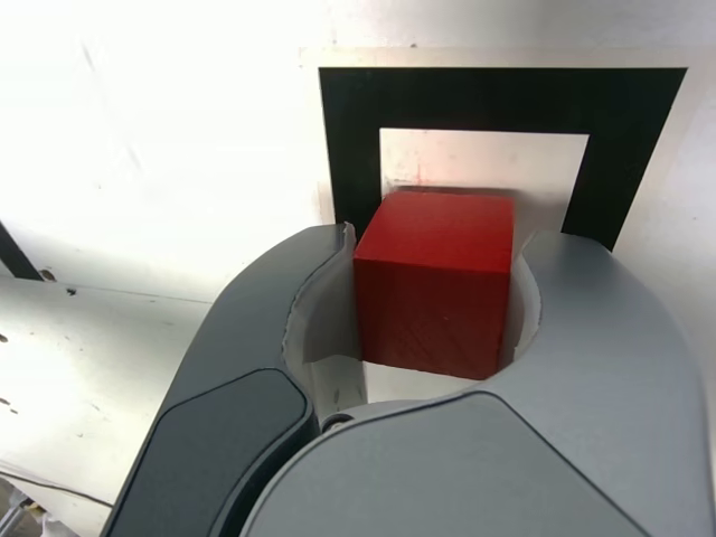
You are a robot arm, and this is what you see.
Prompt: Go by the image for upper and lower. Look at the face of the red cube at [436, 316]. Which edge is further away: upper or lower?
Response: Lower.

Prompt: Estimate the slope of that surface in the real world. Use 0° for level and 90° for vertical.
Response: 13°.

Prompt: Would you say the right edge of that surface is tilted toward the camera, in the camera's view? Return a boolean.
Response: True

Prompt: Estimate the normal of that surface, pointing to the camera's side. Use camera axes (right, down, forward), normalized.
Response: (-0.30, 0.46, -0.84)

